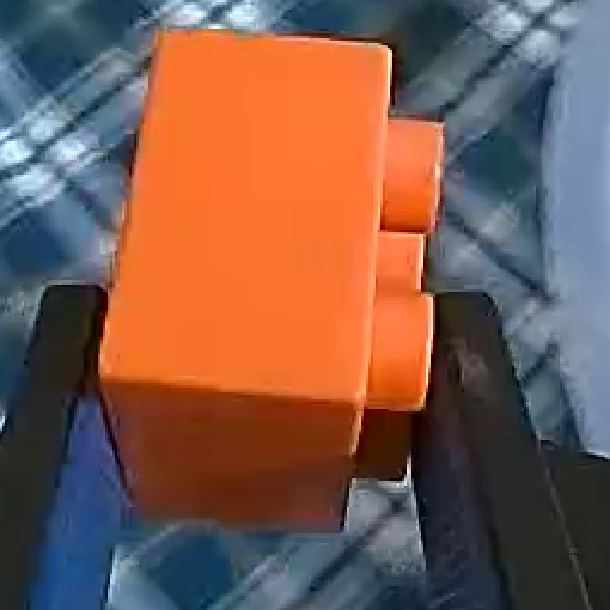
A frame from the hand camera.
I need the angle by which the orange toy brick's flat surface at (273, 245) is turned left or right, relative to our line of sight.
right by 2 degrees
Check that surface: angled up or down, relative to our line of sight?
up
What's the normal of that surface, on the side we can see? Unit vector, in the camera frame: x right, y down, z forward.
[0.04, -0.41, -0.91]
